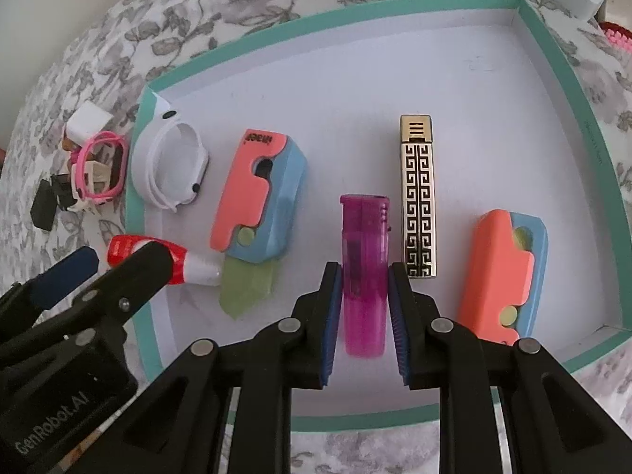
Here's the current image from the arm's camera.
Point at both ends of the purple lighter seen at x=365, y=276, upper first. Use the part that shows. x=363, y=194 and x=367, y=357
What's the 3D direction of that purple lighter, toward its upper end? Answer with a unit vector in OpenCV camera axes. (-0.03, -1.00, -0.09)
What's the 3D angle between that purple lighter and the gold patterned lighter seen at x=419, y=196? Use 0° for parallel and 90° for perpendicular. 10 degrees.
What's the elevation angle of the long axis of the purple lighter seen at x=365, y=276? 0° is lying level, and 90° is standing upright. 11 degrees.
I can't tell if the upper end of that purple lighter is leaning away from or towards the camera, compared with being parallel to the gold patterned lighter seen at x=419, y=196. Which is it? Towards.
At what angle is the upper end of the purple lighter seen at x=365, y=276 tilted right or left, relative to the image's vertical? Left by 2 degrees.
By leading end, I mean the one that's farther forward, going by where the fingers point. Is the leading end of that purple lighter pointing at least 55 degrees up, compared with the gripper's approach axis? Yep.
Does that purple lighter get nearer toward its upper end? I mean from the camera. Yep.
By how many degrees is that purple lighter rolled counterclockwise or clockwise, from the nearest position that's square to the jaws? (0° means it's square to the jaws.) Counterclockwise by 2 degrees.
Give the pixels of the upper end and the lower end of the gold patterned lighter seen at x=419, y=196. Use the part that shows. x=415, y=114 and x=419, y=277
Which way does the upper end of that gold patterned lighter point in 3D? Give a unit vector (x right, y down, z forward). (0.04, -1.00, 0.07)
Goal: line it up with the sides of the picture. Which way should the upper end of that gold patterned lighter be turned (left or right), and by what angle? Turn it right by 2 degrees.
